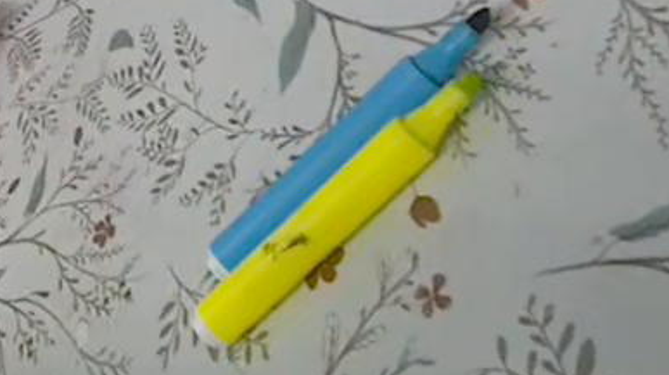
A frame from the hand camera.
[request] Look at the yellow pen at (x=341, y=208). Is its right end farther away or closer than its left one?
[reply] Closer
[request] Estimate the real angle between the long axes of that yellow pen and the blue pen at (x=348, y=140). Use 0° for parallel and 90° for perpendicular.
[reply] 2°
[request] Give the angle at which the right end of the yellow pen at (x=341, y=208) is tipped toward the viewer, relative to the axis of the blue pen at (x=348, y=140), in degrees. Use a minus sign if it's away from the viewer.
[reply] 1
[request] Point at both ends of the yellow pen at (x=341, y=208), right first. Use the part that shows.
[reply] (x=480, y=78) and (x=207, y=333)
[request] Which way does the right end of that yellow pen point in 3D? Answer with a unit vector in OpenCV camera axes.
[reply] x=0.70, y=-0.67, z=-0.26
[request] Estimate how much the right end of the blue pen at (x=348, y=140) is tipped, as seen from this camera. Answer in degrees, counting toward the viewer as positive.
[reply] 12
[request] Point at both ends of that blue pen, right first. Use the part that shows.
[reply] (x=492, y=12) and (x=211, y=262)
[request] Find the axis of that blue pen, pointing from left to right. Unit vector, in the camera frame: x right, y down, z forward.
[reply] x=0.73, y=-0.64, z=-0.24
